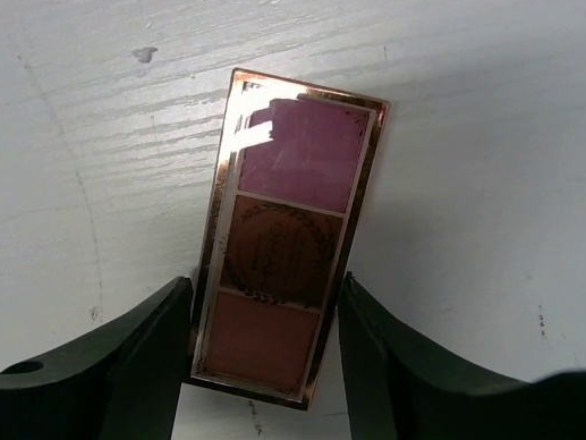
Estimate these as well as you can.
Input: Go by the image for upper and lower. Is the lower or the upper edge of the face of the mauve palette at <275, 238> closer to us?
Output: upper
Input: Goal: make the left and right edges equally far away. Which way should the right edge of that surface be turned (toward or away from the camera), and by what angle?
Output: turn it 5 degrees away from the camera
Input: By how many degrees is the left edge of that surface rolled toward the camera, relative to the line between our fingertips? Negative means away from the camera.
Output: -3
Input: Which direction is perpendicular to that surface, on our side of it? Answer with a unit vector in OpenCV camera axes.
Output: (-0.04, 0.20, -0.98)
